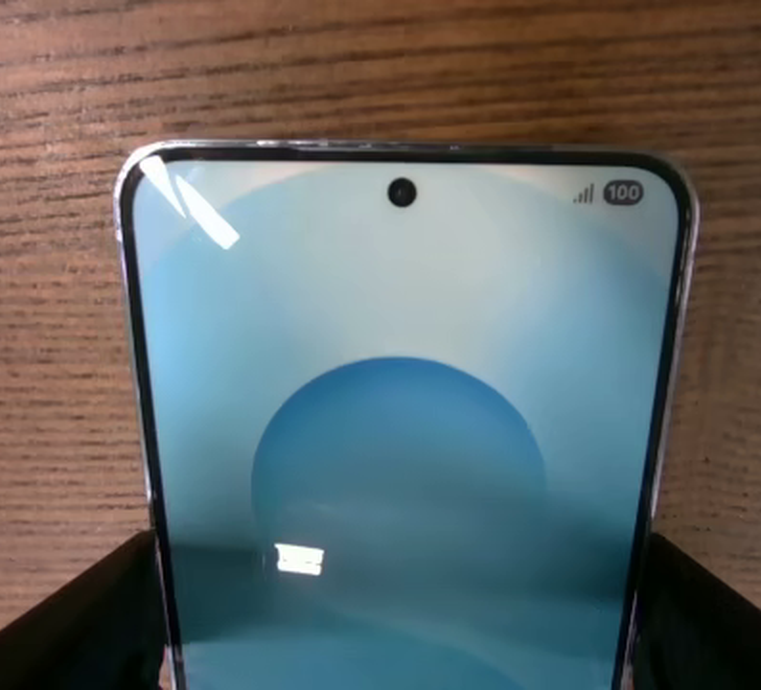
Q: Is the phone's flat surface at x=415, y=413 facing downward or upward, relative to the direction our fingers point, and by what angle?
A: 10° up
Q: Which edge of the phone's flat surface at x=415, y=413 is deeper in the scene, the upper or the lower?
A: lower
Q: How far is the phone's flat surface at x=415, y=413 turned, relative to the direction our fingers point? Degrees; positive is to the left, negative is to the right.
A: 2
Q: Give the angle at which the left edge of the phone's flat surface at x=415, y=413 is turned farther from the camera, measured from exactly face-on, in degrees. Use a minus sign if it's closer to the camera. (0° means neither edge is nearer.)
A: 1
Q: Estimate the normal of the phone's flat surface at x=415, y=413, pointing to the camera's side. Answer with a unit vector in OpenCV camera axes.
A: (-0.07, 0.28, -0.96)
